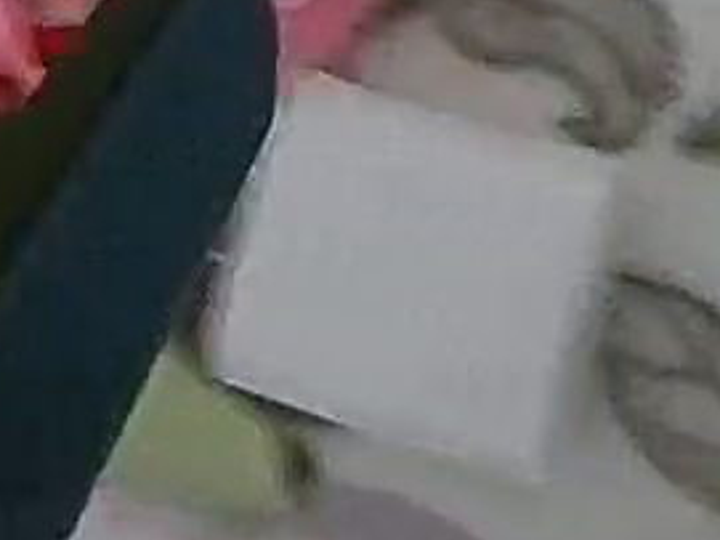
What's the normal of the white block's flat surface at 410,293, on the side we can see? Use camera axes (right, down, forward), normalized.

(-0.28, -0.04, -0.96)

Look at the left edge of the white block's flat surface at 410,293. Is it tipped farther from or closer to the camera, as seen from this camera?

Farther.

